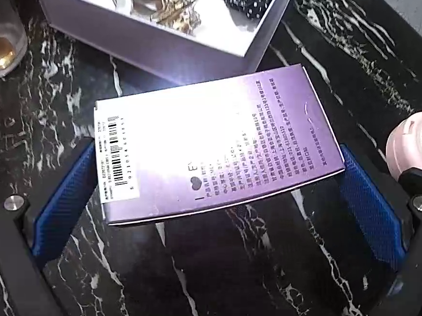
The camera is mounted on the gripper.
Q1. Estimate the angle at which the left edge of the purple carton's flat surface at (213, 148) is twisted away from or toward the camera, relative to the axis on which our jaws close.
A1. toward the camera by 1 deg

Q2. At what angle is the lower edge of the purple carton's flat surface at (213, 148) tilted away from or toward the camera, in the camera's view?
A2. toward the camera by 16 deg

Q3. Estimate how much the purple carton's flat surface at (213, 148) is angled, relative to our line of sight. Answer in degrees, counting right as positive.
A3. 2

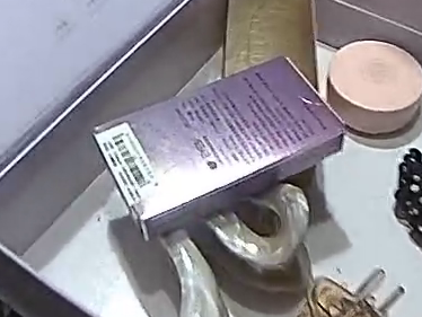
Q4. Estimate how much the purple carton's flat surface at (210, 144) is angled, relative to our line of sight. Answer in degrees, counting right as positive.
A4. -3

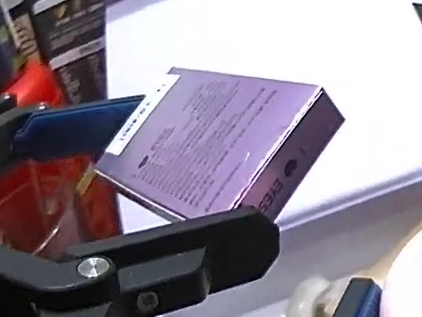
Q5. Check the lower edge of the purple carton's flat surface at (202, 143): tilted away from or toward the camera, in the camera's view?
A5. toward the camera

